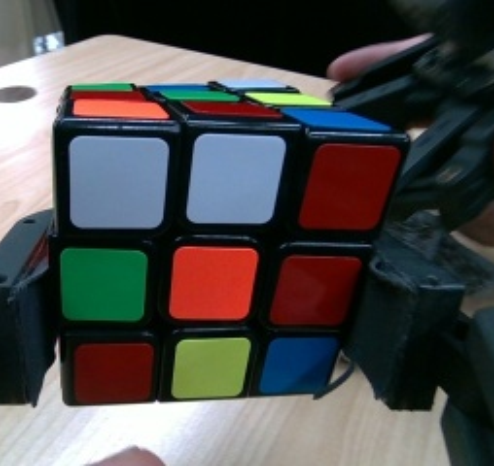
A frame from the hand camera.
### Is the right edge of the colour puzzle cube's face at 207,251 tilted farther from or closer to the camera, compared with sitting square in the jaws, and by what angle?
farther by 5°

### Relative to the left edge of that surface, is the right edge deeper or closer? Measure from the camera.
deeper

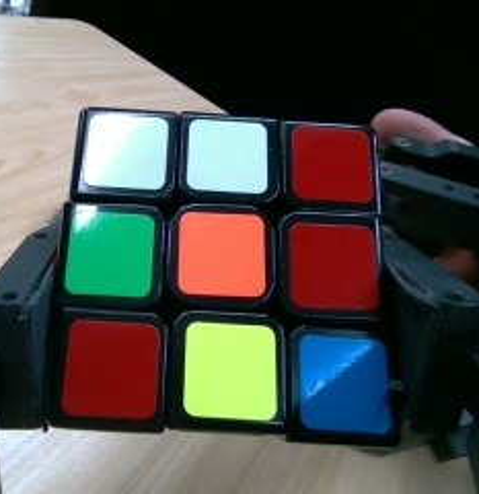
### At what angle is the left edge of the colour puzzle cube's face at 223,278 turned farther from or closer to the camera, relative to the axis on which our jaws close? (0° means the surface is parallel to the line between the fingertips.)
farther by 4°

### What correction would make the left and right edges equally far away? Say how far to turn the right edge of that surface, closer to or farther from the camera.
turn it closer to the camera by 3°

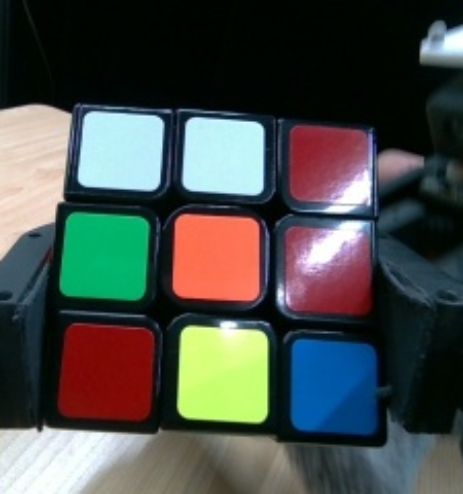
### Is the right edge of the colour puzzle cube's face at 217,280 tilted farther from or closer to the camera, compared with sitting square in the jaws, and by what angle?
closer by 2°

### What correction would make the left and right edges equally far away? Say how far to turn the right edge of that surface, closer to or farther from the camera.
turn it closer to the camera by 6°

